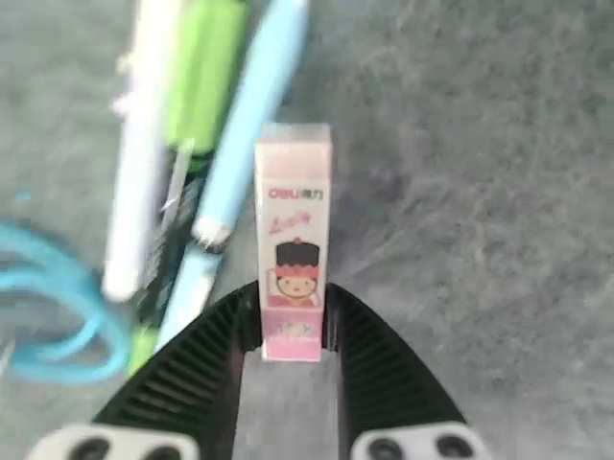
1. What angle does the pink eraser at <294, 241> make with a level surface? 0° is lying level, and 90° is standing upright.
9 deg.
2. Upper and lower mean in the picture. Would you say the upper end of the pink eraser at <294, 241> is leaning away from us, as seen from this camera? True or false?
False.
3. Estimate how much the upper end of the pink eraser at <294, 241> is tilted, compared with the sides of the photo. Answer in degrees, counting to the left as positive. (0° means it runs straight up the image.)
-1
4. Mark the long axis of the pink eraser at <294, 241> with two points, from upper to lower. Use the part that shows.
<297, 123> and <291, 361>
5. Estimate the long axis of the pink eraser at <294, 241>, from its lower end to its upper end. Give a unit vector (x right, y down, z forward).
(0.03, -0.84, -0.54)
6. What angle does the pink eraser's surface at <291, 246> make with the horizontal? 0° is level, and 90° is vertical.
9 deg.
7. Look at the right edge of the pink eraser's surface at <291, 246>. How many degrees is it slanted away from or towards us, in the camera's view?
Towards by 6 deg.
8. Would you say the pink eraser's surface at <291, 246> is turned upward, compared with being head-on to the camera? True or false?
False.
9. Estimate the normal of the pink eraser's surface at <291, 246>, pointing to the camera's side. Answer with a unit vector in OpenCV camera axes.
(-0.06, 0.55, -0.84)
